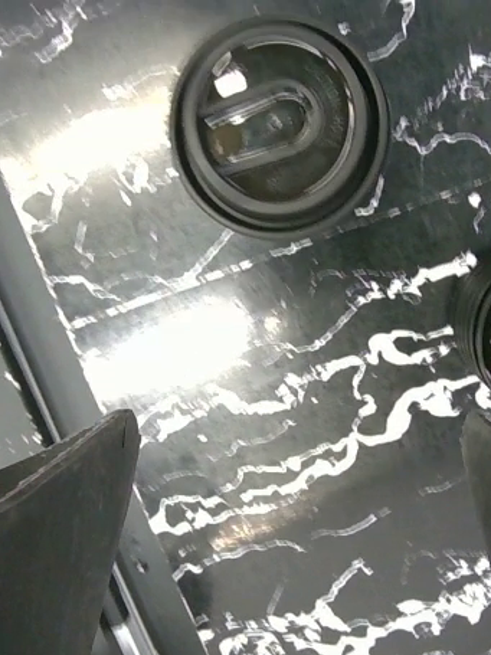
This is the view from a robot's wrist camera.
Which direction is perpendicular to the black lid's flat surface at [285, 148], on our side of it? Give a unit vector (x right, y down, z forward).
x=-0.15, y=0.13, z=-0.98
